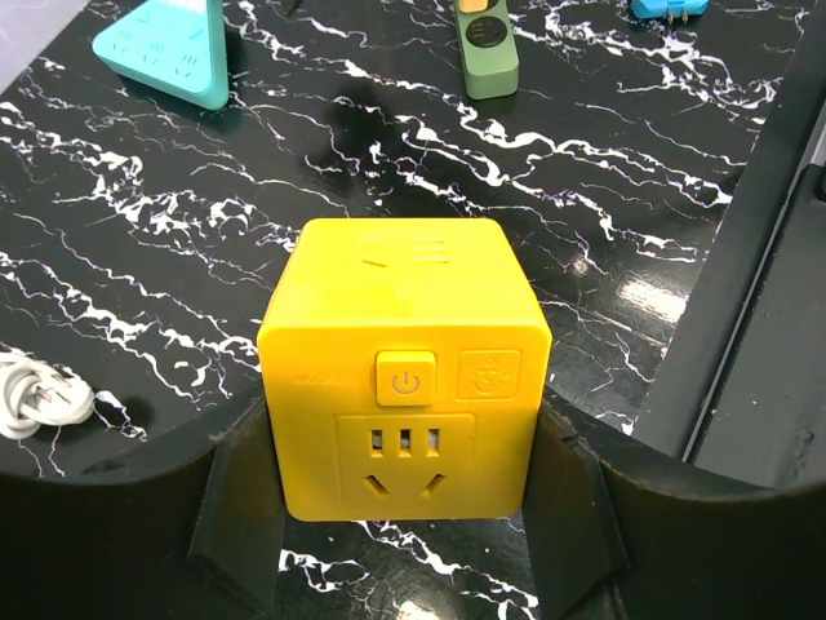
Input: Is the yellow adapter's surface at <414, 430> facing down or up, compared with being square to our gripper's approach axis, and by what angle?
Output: up by 20 degrees
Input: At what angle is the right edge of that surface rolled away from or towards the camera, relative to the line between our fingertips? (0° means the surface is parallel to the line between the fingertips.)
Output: away from the camera by 2 degrees
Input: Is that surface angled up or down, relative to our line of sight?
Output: down
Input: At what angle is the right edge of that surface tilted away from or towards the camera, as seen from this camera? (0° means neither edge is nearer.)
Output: away from the camera by 2 degrees
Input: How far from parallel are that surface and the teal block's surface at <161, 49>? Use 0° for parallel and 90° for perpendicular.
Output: 41 degrees
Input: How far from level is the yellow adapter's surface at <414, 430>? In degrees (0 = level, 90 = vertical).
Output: 50 degrees
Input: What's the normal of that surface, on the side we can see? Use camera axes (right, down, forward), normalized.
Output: x=0.02, y=0.49, z=-0.87
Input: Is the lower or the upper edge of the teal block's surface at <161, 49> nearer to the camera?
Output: the lower edge
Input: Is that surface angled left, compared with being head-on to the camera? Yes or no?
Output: yes
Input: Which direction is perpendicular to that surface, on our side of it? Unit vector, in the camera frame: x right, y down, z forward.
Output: x=-0.19, y=-0.17, z=-0.97
